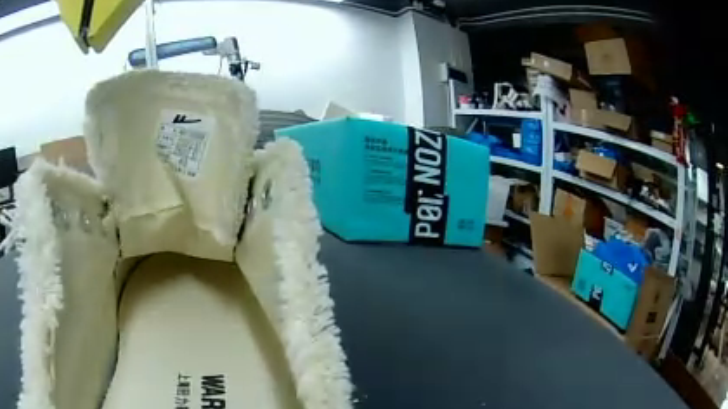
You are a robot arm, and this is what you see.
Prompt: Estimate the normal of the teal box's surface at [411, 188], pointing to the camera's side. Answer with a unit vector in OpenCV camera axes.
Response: [0.44, 0.17, -0.88]

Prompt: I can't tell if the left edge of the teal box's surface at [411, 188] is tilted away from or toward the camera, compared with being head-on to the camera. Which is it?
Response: Toward the camera.

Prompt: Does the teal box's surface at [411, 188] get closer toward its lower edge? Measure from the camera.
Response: Nope.

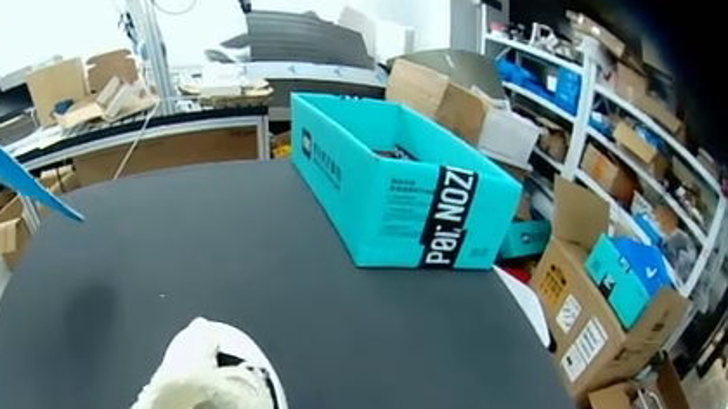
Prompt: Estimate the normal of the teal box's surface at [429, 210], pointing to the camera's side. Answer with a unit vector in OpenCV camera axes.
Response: [0.35, 0.49, -0.80]

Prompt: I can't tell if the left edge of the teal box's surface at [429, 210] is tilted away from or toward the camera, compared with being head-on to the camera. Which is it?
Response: Toward the camera.

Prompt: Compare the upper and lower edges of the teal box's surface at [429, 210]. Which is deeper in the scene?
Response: The lower edge.

